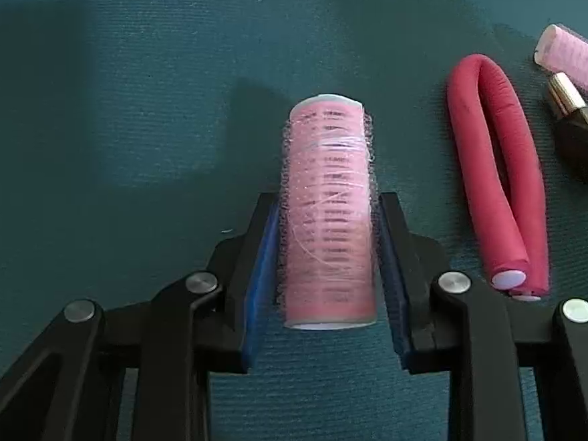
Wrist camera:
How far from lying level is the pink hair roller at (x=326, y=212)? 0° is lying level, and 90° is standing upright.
6 degrees

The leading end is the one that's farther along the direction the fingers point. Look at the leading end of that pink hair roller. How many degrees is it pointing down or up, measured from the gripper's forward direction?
up by 42 degrees

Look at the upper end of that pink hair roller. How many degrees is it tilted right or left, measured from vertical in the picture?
left by 2 degrees

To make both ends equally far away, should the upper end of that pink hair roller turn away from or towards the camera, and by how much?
turn it towards the camera by 18 degrees

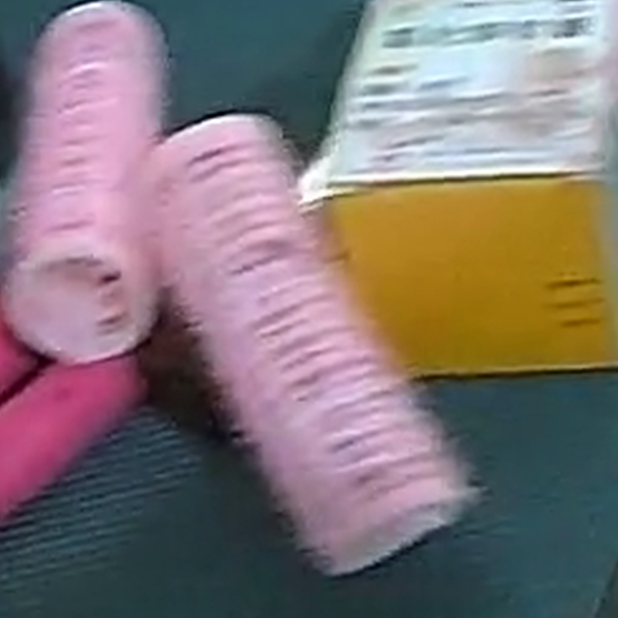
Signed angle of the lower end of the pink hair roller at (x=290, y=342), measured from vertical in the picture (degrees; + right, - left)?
26

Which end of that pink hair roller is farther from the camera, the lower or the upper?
upper

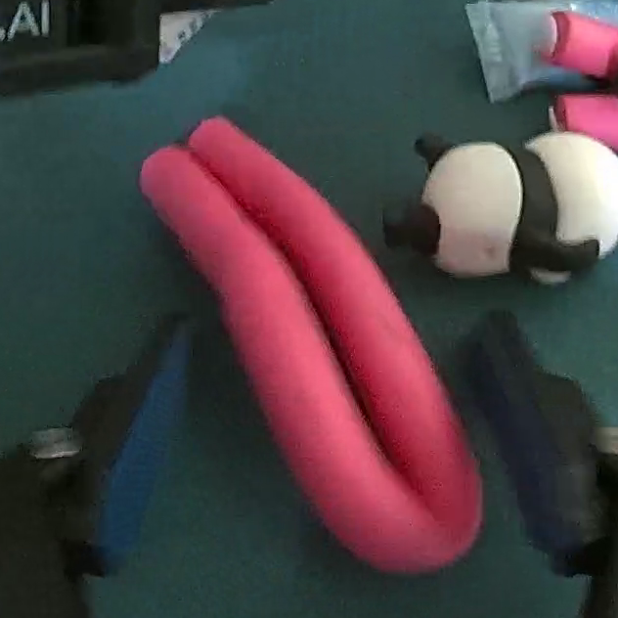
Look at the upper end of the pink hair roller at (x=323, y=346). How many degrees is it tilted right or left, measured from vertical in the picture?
left by 29 degrees

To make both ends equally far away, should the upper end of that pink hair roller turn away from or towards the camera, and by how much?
turn it towards the camera by 23 degrees

